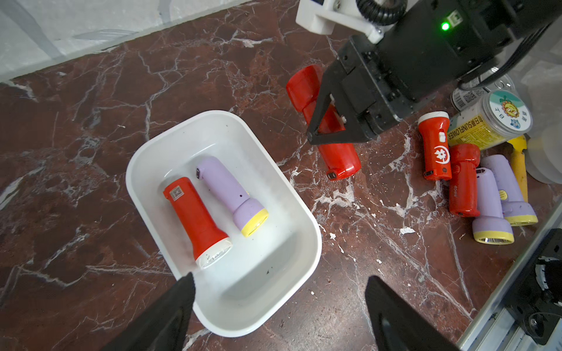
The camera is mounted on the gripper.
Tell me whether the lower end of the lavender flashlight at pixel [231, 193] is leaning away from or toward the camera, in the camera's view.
toward
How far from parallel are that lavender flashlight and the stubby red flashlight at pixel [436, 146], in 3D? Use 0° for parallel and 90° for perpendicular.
51 degrees
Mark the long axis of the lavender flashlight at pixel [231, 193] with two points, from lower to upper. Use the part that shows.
[259, 226] and [202, 160]
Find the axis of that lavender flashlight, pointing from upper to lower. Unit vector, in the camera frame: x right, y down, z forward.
[0.70, 0.67, -0.26]
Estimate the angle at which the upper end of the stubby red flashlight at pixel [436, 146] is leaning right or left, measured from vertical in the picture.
3 degrees left
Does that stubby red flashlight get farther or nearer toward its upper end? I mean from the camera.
farther
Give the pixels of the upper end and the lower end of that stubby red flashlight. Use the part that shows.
[434, 111] and [438, 180]
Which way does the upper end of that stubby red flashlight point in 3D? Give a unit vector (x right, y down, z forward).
[0.10, -0.98, 0.20]
